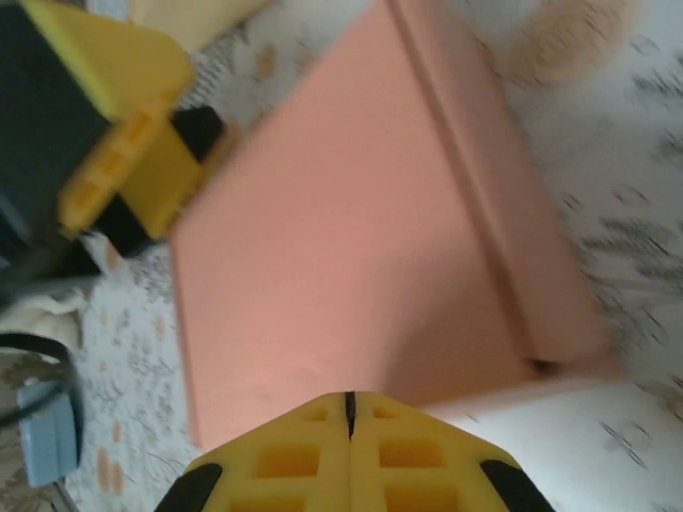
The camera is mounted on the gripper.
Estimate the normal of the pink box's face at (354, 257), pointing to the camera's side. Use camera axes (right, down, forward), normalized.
(-0.74, -0.08, -0.67)
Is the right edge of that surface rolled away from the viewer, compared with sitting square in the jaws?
no
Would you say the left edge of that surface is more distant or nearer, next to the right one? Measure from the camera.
more distant
